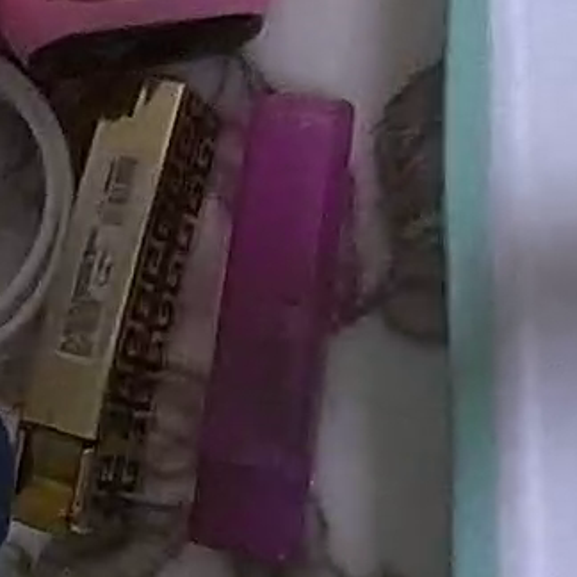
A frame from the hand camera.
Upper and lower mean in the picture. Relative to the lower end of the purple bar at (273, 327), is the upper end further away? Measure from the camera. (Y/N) Y
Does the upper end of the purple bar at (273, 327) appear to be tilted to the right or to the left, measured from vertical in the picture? right
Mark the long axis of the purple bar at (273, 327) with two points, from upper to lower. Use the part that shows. (313, 95) and (238, 558)
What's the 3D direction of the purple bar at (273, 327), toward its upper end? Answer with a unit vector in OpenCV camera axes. (0.16, -0.97, 0.17)
